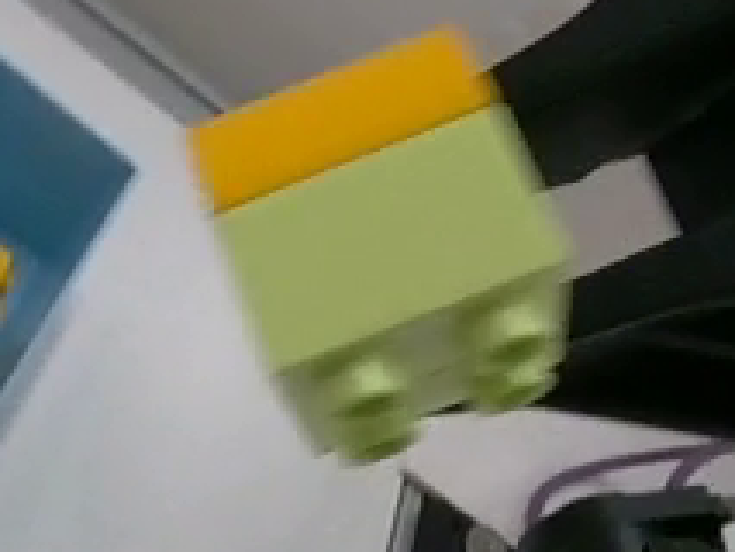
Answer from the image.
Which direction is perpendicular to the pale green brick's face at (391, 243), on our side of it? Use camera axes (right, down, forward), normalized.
[-0.10, -0.41, -0.91]
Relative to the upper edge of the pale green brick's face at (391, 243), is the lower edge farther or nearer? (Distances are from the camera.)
nearer
